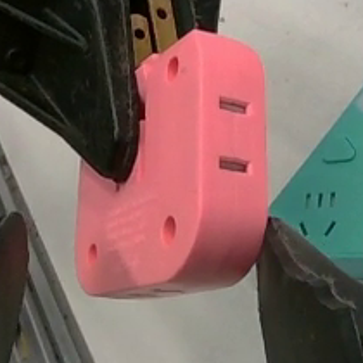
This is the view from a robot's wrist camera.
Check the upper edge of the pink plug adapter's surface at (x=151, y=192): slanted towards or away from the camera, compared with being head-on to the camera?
Away
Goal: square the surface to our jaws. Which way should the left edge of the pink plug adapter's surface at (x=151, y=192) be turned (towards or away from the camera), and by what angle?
Turn it towards the camera by 60°
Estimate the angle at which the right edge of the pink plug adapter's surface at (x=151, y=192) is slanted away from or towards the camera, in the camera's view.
Towards by 62°
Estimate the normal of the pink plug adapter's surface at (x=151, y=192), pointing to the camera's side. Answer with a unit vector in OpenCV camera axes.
(-0.86, -0.13, -0.50)
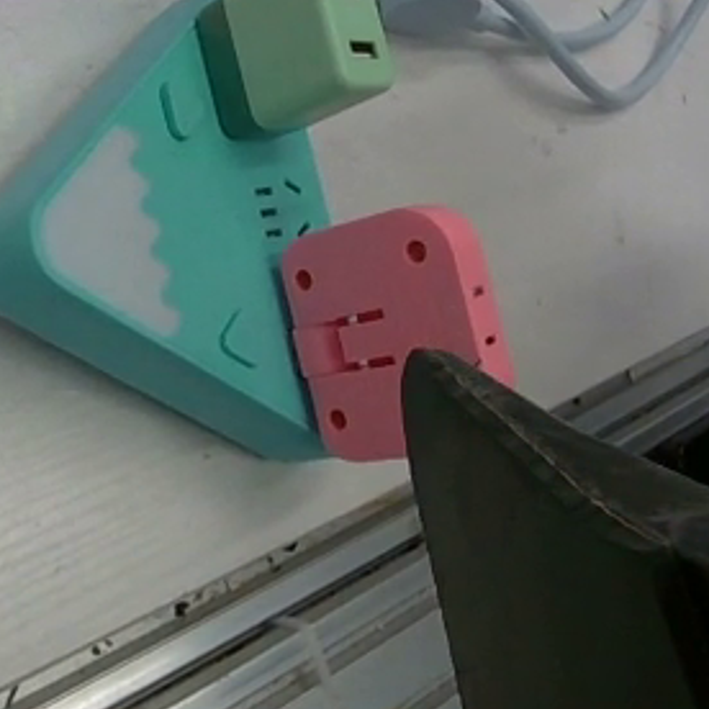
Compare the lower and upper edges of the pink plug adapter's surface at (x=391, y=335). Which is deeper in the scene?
Lower
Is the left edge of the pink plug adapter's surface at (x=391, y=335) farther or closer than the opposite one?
Farther
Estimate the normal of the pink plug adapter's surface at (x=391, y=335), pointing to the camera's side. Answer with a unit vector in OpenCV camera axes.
(-0.52, 0.16, -0.84)
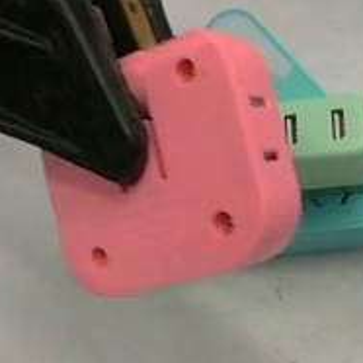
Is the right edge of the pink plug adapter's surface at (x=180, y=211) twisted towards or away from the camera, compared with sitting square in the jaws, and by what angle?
Towards by 33°
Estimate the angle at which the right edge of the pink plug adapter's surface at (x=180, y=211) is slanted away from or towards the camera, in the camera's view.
Towards by 37°
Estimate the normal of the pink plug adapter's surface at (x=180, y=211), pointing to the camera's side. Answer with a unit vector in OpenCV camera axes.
(-0.60, 0.07, -0.80)
